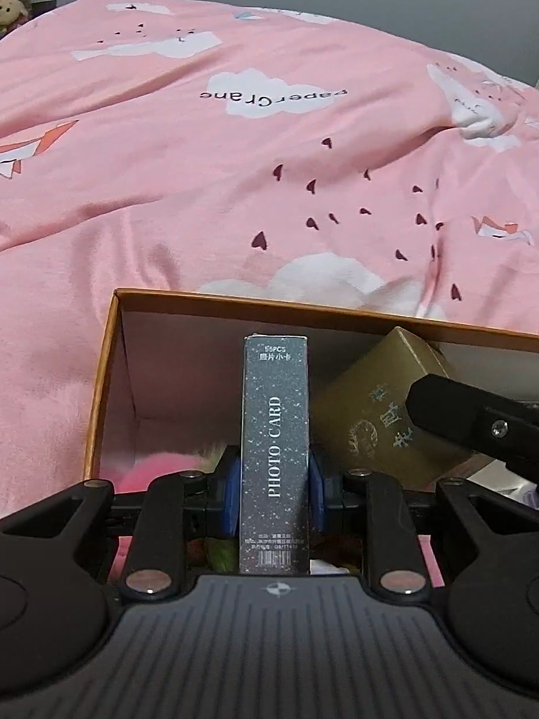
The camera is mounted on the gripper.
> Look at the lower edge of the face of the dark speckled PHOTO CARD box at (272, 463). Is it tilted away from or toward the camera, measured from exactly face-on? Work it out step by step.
Normal (right, down, forward): (0.01, -0.46, -0.89)
Result: toward the camera
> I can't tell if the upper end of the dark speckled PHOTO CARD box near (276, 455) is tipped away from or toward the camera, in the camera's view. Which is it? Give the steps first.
Ends: upper (277, 335); lower (274, 575)
Axis, lower to upper (right, down, forward): (0.02, -0.89, 0.46)
Result: away from the camera
